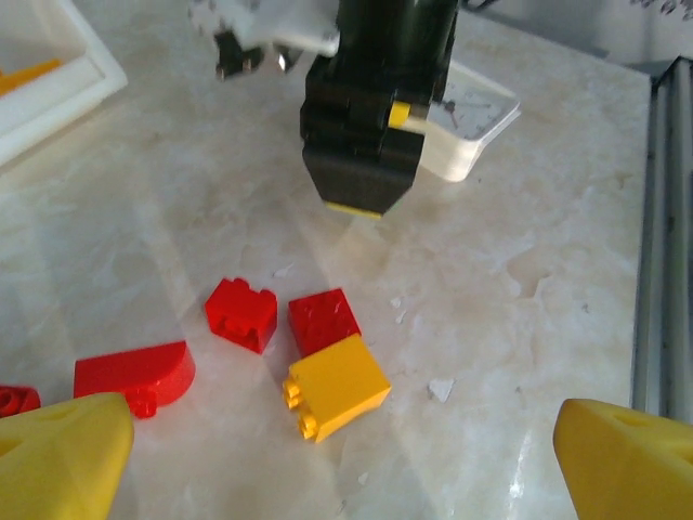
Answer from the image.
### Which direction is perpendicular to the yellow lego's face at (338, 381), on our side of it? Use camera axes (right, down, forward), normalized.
x=0.12, y=-0.58, z=-0.80

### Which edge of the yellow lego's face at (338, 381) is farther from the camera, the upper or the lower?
Upper

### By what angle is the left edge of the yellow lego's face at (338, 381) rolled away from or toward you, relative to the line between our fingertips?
Toward by 6 deg

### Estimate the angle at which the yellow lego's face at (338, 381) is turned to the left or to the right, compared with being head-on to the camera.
Right by 6 deg

